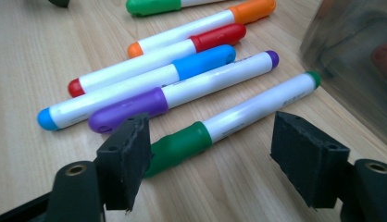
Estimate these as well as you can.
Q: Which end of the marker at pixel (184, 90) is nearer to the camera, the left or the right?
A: The left end.
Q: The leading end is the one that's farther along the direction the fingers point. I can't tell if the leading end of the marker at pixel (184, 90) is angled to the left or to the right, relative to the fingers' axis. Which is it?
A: To the right.
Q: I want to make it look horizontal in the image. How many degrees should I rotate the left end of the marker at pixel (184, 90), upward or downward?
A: Turn it 19 deg upward.
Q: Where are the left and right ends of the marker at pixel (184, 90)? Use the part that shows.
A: (88, 123) and (278, 58)
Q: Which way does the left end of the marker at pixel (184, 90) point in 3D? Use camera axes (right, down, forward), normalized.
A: x=-0.91, y=0.34, z=-0.23
